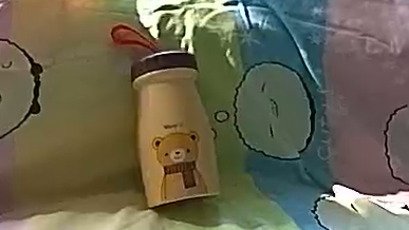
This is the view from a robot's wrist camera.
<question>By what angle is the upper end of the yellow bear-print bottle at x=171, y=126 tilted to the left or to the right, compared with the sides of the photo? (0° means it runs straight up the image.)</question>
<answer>9 degrees to the left</answer>
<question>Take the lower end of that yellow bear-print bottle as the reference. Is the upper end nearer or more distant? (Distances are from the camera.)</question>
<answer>more distant</answer>
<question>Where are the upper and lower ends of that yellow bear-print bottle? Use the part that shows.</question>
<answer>x=159, y=51 and x=184, y=201</answer>
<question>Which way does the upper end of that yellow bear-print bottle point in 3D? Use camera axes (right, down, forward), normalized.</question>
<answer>[-0.17, -0.93, 0.31]</answer>
